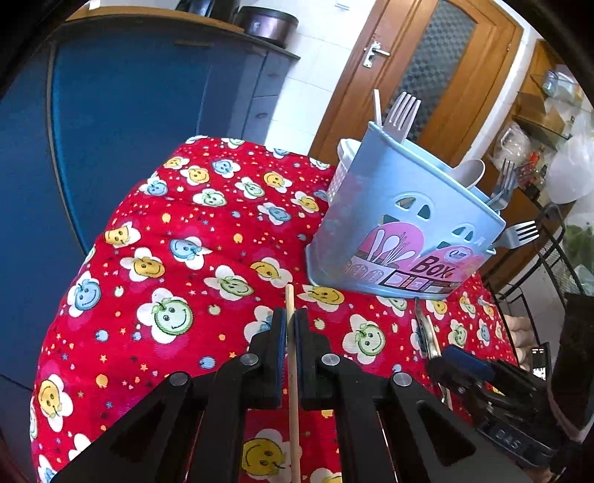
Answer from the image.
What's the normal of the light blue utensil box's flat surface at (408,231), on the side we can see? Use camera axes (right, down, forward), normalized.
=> [-0.06, 0.66, -0.75]
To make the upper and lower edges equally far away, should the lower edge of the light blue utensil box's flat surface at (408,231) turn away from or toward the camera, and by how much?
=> Turn it 41 degrees toward the camera
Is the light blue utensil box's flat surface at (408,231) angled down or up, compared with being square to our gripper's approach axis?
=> Down
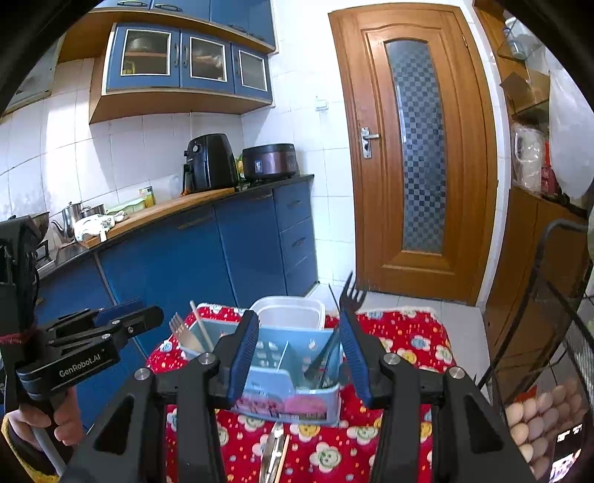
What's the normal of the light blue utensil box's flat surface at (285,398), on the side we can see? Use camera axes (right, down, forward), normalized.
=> [-0.13, 0.36, -0.93]
